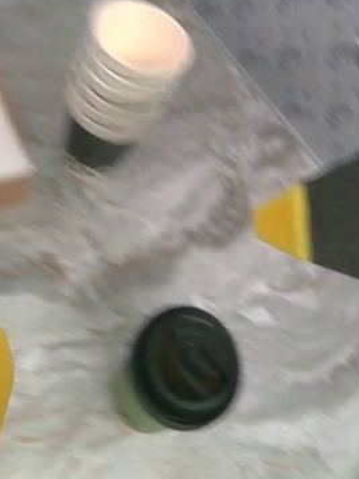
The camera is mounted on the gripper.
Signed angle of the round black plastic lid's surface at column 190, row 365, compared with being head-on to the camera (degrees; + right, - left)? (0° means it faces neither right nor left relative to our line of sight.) 23
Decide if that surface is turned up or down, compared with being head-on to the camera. up
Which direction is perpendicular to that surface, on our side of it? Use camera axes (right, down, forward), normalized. x=0.37, y=-0.42, z=-0.83
